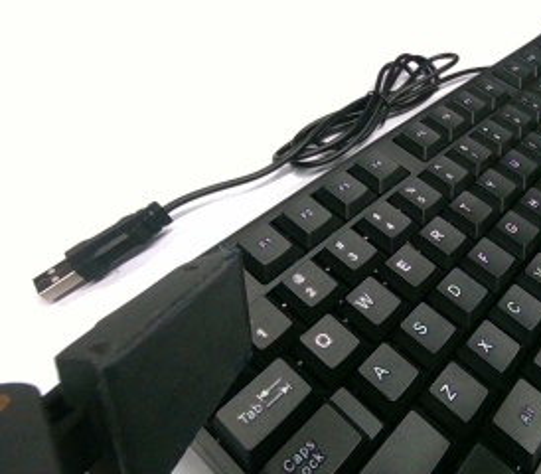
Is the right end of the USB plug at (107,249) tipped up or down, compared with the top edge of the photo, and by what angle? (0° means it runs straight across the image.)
34° up.

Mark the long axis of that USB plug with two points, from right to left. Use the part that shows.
(164,211) and (41,294)

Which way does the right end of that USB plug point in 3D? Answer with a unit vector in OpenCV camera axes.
x=0.73, y=-0.63, z=0.25

